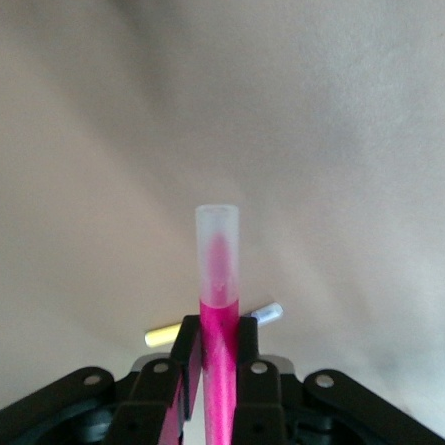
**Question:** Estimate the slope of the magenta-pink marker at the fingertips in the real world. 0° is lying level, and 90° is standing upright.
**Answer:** 34°

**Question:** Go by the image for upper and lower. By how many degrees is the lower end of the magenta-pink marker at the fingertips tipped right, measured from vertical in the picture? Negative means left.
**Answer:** 0

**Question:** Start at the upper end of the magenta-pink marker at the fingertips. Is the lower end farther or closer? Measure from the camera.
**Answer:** farther

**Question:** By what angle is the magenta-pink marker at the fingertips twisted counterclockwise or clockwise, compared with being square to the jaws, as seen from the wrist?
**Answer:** 2° clockwise

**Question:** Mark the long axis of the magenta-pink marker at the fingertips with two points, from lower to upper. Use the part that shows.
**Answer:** (x=220, y=444) and (x=220, y=205)

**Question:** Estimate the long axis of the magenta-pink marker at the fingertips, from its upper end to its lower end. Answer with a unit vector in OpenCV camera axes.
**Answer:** [0.00, 0.97, 0.23]

